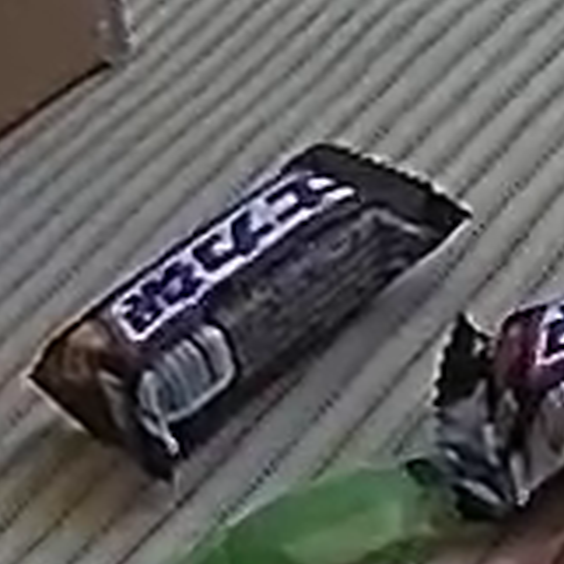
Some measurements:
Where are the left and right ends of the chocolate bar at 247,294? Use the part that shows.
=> 62,426 and 436,165
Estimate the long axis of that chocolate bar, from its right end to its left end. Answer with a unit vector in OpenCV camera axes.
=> (-0.74, 0.49, -0.46)
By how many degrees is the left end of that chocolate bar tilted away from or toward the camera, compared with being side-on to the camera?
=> toward the camera by 27°
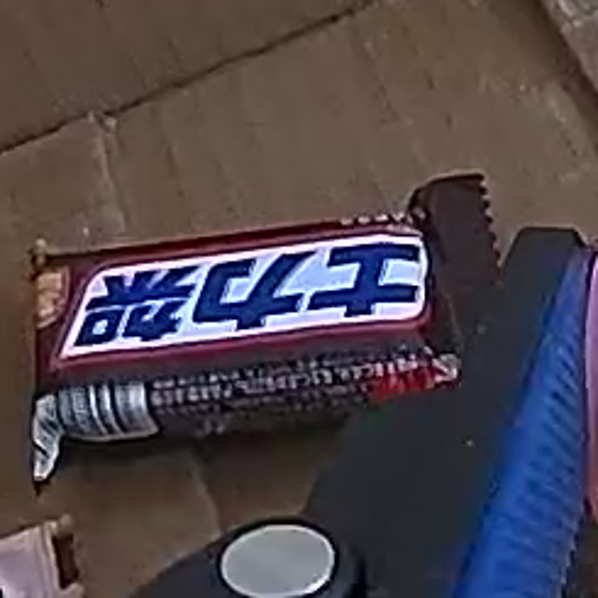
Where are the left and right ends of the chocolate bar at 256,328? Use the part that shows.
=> 3,368 and 509,280
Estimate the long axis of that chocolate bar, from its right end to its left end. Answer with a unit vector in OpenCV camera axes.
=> (-0.98, 0.19, 0.04)
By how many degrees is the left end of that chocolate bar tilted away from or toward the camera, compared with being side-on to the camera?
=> away from the camera by 4°
